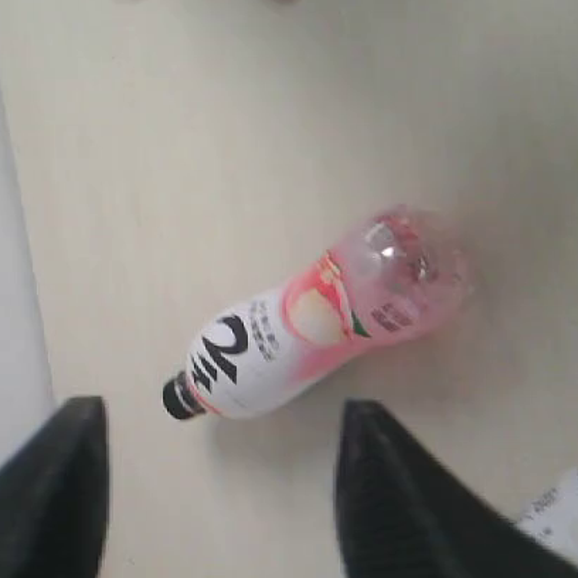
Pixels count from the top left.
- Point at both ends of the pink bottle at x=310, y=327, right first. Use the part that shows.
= x=460, y=245 and x=166, y=407
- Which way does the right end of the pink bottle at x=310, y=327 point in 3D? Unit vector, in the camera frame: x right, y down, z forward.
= [0.74, -0.45, -0.50]
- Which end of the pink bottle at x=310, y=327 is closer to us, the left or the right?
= right
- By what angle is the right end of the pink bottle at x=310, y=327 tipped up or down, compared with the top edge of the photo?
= 29 deg up
